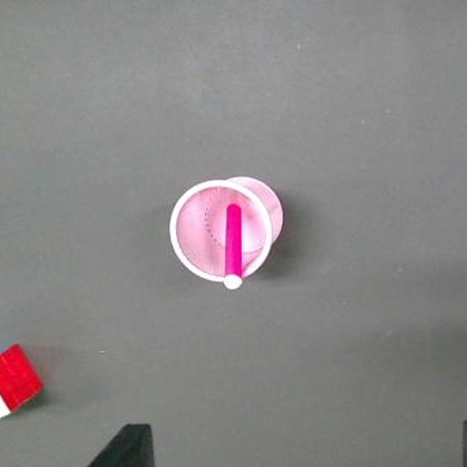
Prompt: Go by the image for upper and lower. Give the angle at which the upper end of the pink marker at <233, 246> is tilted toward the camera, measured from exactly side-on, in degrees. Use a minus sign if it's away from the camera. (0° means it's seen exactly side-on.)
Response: -42

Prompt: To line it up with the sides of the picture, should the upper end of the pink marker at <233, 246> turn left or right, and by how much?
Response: 0°.

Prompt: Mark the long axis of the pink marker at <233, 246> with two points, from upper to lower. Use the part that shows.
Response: <234, 204> and <233, 288>

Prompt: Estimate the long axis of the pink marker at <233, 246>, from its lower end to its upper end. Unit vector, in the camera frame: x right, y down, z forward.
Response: x=0.01, y=-0.73, z=0.68

